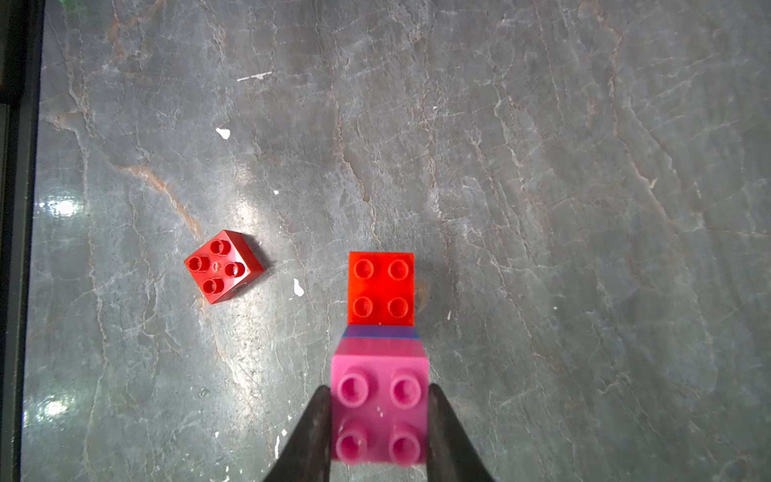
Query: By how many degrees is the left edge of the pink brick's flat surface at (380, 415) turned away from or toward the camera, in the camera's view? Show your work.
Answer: Normal (right, down, forward): (0.03, -0.14, -0.99)
Result: 0 degrees
